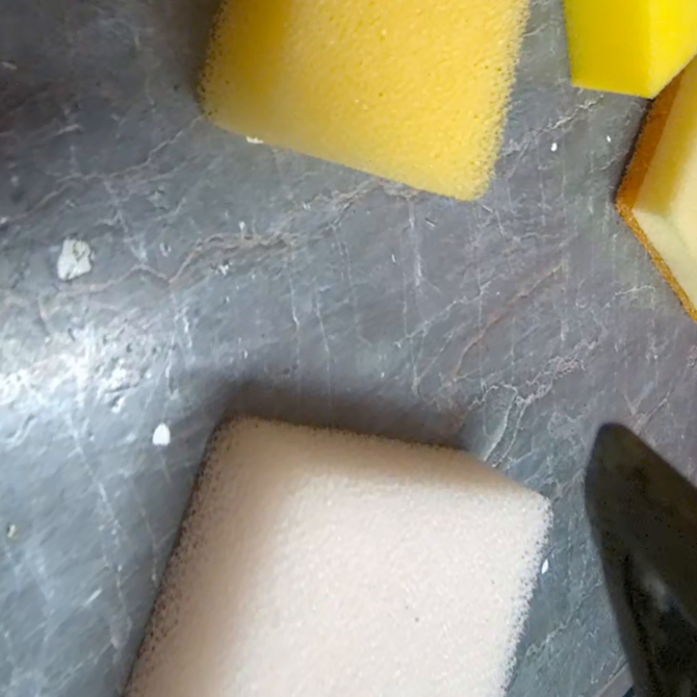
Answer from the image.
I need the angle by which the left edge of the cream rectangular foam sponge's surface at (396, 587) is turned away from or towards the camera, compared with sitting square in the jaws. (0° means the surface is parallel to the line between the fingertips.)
35° towards the camera
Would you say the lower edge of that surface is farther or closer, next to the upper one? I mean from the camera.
farther
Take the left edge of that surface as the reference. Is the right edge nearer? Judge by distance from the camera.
no
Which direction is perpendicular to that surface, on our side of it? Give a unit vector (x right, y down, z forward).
x=0.69, y=0.34, z=-0.64
